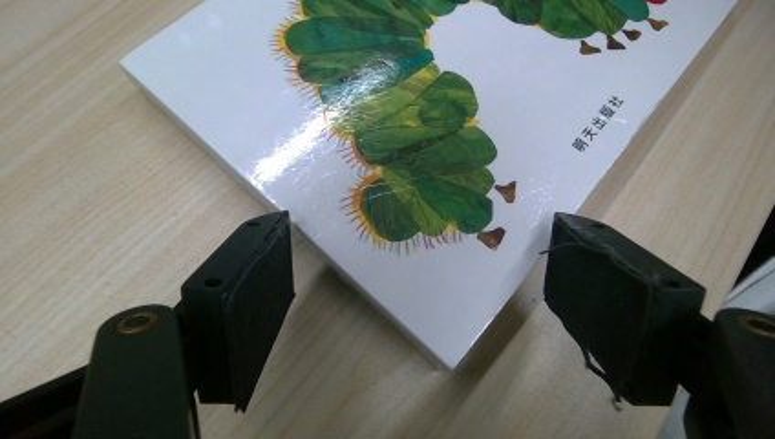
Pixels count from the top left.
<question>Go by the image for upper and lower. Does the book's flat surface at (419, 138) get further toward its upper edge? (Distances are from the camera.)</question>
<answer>Yes.</answer>
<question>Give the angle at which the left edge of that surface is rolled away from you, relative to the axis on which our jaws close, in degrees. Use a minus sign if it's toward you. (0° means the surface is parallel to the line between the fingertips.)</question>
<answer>-3</answer>
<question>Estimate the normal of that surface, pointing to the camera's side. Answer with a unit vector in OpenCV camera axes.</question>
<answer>x=0.05, y=-0.32, z=-0.95</answer>
